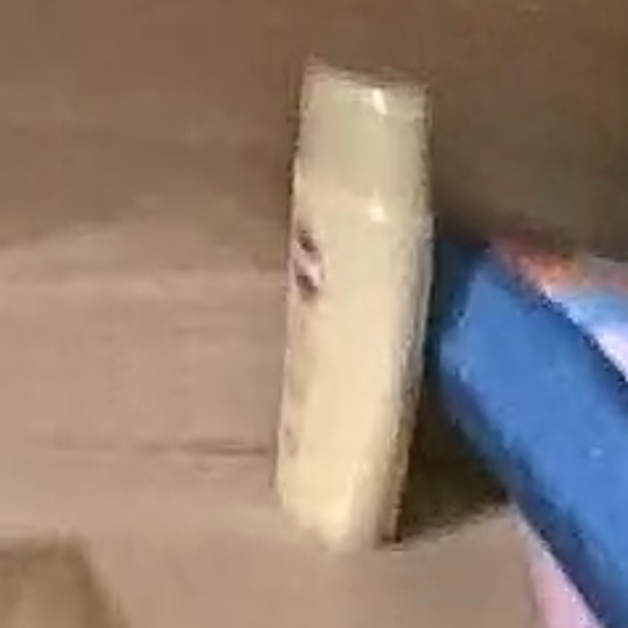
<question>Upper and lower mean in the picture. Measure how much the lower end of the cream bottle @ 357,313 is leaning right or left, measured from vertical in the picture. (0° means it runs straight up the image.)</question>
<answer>left by 5 degrees</answer>
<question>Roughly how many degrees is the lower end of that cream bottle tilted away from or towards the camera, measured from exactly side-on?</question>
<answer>away by 20 degrees</answer>
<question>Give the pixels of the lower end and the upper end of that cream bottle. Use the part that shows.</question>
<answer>331,550 and 369,75</answer>
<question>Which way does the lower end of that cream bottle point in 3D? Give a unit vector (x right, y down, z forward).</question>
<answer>x=-0.12, y=0.93, z=0.34</answer>
